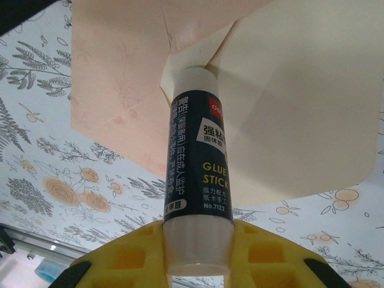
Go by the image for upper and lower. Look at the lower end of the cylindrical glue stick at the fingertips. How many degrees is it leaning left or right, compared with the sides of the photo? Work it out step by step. Ends: lower (x=200, y=275); upper (x=193, y=67)
Result: 2° right
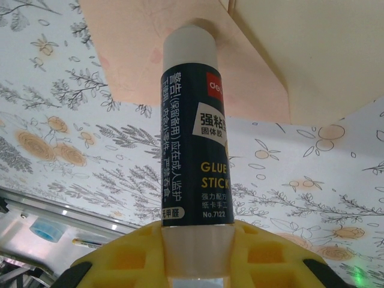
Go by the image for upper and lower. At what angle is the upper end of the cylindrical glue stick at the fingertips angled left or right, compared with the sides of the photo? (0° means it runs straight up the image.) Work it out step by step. Ends: upper (x=187, y=25); lower (x=201, y=278)
Result: 3° left
